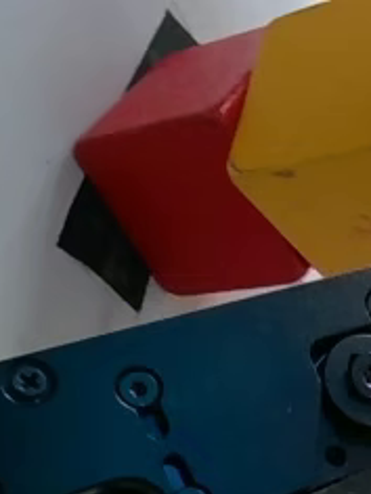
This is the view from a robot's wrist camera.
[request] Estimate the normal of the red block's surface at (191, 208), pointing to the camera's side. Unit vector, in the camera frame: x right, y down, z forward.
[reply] x=-0.43, y=0.60, z=-0.67
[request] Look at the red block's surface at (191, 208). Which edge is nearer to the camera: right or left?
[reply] The right edge.
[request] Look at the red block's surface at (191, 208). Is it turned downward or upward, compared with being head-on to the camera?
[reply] Downward.
